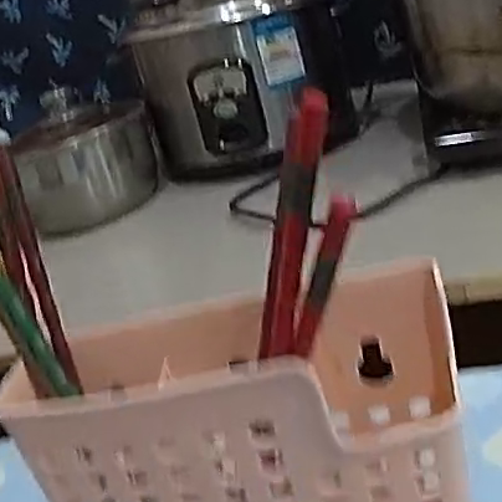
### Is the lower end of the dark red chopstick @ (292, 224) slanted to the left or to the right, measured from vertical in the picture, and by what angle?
8° to the left

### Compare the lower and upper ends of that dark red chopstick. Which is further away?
the lower end

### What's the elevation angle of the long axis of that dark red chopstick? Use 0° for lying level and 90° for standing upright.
67°

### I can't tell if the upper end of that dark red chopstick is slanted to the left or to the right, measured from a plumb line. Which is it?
to the right

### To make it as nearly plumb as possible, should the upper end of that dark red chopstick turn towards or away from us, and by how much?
turn it 10° away from us

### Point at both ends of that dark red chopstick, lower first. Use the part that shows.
(271, 361) and (312, 87)

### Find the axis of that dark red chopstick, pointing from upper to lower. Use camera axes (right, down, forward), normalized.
x=-0.10, y=0.86, z=0.49

